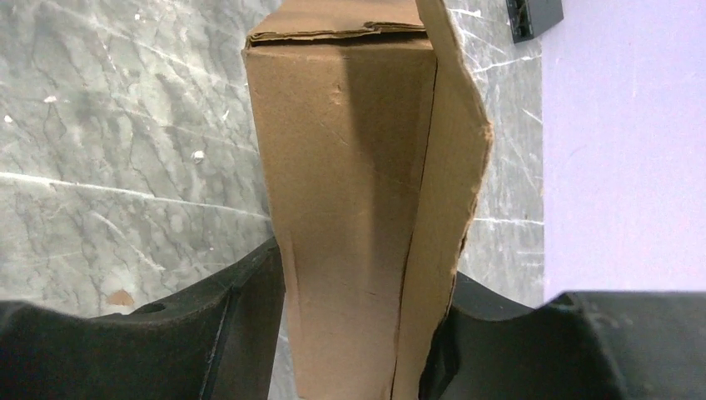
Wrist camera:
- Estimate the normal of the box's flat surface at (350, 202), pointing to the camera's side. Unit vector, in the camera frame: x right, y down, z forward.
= x=-0.15, y=0.49, z=-0.86
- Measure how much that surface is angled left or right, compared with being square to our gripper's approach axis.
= 8 deg left
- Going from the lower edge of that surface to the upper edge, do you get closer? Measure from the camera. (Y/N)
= Y
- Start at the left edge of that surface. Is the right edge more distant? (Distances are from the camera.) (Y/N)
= N
